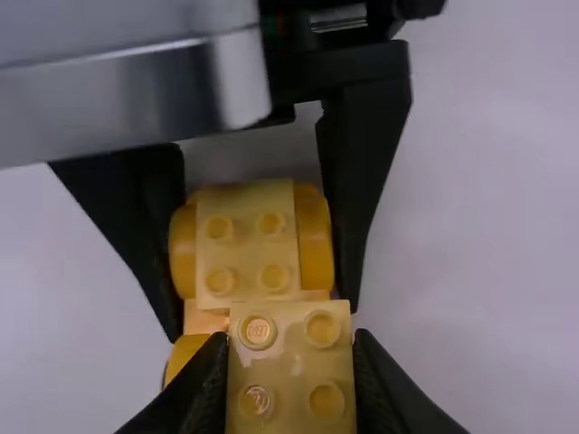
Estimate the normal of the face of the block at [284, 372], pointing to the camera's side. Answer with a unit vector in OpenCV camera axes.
(-0.03, -0.41, -0.91)
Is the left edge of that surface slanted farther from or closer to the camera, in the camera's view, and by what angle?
Farther by 3 degrees
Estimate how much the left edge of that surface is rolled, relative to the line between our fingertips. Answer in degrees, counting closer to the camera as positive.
-1
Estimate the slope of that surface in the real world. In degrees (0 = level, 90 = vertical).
4 degrees
